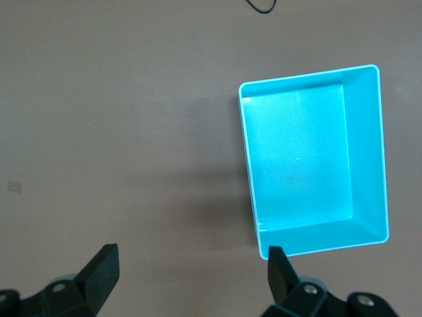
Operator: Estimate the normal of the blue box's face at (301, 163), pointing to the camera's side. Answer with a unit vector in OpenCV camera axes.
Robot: [0.00, 0.11, -0.99]
